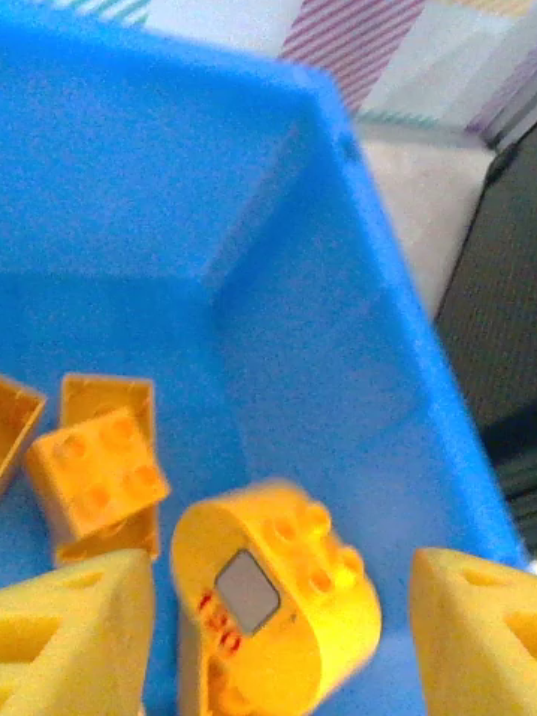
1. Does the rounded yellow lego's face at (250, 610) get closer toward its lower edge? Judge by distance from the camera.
No.
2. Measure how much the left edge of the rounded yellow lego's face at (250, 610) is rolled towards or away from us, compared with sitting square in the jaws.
40 degrees away from us.
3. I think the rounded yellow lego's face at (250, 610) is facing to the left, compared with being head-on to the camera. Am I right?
Yes.
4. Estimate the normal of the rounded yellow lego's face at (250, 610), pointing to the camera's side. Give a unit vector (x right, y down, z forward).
[-0.66, 0.11, -0.74]
